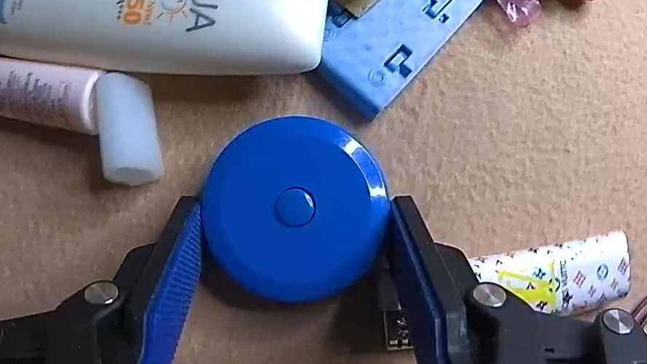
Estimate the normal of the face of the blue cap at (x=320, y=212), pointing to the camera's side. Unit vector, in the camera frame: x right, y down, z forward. (-0.05, -0.08, -1.00)
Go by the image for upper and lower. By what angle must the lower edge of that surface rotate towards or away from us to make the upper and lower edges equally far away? Turn it away from us by 1 deg
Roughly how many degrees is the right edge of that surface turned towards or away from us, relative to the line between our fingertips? Towards by 7 deg
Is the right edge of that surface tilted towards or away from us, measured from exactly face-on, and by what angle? Towards by 3 deg
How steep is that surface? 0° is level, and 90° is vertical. 6 deg
